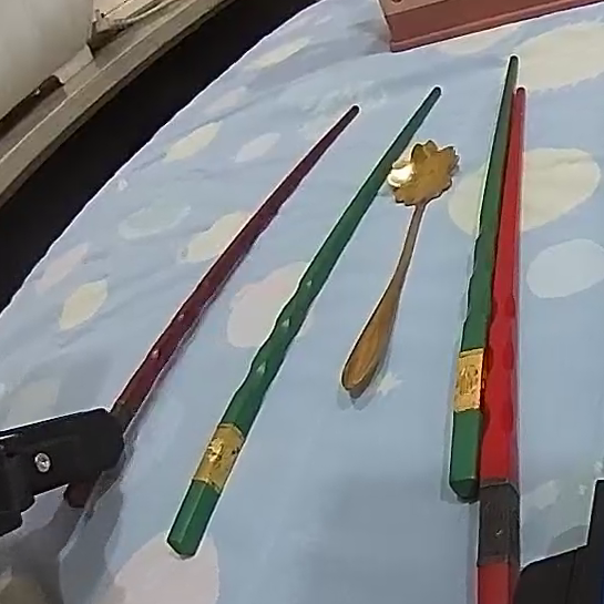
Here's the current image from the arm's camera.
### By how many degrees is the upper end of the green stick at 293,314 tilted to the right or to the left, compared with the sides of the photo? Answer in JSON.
{"direction": "right", "degrees": 29}

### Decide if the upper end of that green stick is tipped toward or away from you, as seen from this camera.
away

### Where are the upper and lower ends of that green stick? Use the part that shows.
439,88 and 177,554

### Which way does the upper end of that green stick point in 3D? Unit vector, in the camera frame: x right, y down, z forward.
x=0.41, y=-0.68, z=0.61

